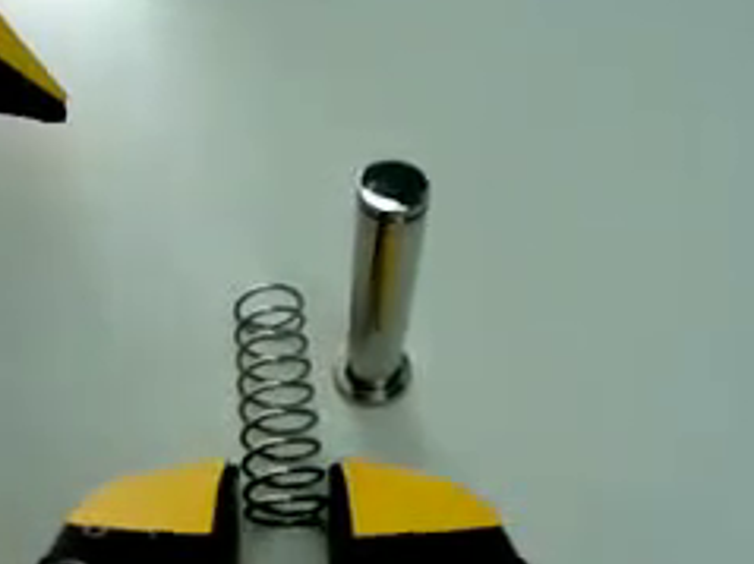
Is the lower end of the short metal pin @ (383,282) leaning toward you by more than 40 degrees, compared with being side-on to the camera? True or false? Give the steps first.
Ends: lower (371,403); upper (393,161)
Axis, upper to lower (right, down, forward): [-0.04, 0.61, 0.79]
Result: false

